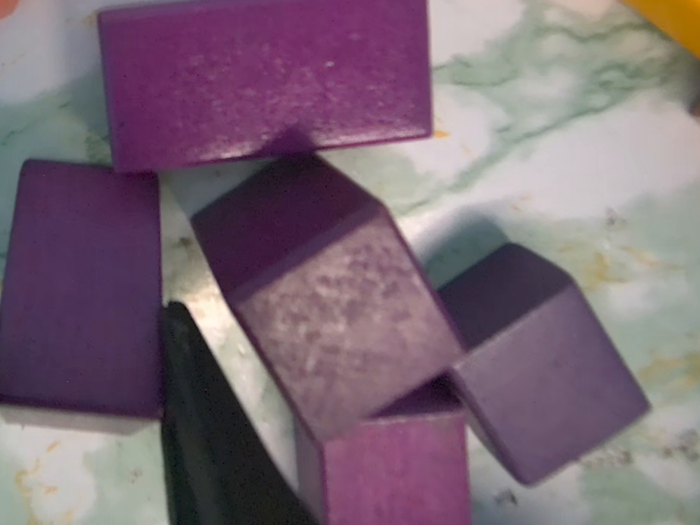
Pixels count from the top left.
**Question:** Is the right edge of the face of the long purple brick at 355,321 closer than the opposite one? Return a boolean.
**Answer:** False

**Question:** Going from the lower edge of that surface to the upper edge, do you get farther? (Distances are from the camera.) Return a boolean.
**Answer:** False

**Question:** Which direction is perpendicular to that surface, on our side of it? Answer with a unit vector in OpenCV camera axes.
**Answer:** x=0.44, y=0.43, z=-0.79

